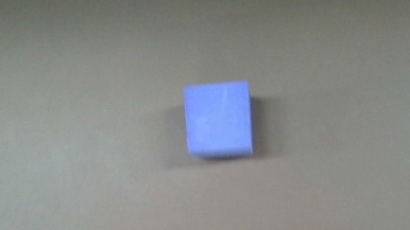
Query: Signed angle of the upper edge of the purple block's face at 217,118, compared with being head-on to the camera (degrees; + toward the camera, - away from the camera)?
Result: -7
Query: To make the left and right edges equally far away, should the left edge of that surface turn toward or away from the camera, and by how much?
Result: Turn it 7 degrees toward the camera
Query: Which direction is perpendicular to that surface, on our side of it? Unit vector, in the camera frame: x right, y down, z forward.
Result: x=-0.15, y=-0.12, z=-0.98
